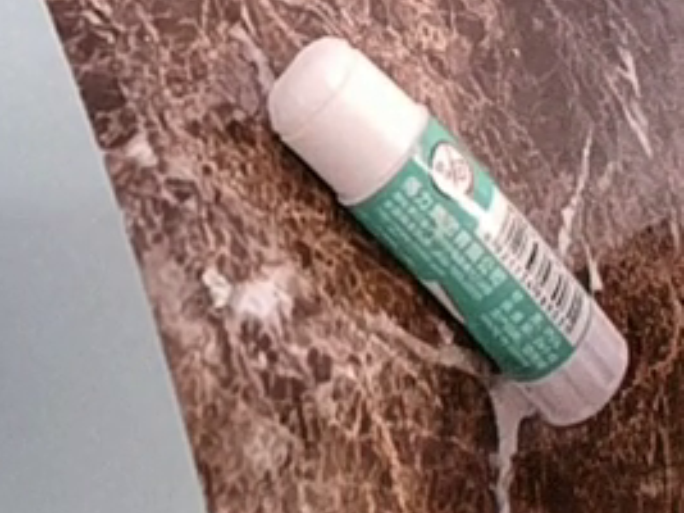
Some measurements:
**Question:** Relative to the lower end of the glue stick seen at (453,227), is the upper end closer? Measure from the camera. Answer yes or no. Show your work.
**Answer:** Ends: upper (291,64); lower (601,406)
Axis, lower to upper (right, down, forward): (-0.69, -0.65, -0.33)
Result: Yes.

